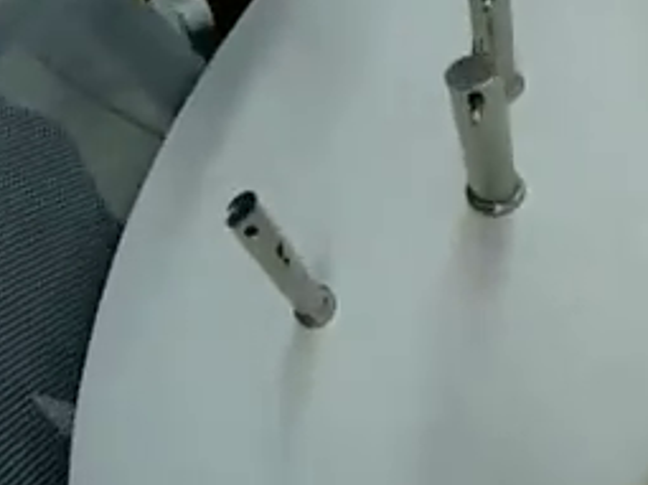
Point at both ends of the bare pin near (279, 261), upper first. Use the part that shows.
(234, 199) and (328, 321)
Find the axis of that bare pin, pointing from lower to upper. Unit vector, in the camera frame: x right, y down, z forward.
[-0.40, -0.58, -0.71]
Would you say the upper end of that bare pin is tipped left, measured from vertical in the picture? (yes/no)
yes
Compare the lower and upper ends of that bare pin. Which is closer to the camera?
the upper end
